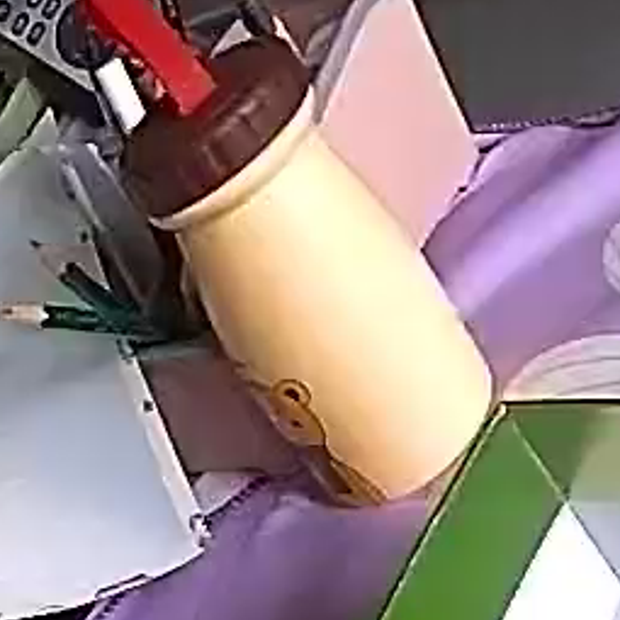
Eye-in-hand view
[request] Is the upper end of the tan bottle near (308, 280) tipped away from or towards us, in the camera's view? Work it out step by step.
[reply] Ends: upper (187, 78); lower (440, 477)
Axis, lower to upper (right, down, forward): (-0.54, -0.74, -0.40)
Result: Towards
